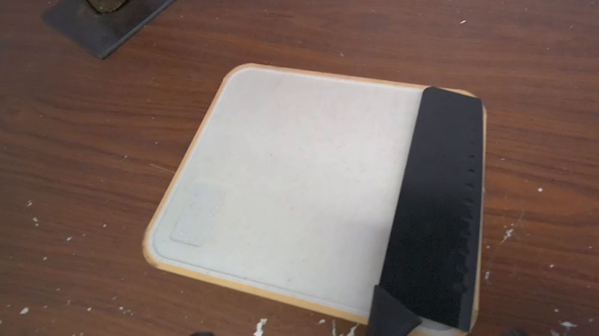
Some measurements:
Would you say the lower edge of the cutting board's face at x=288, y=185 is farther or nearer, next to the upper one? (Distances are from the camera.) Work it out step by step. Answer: Normal (right, down, forward): x=-0.21, y=-0.47, z=-0.86
Result: Nearer.
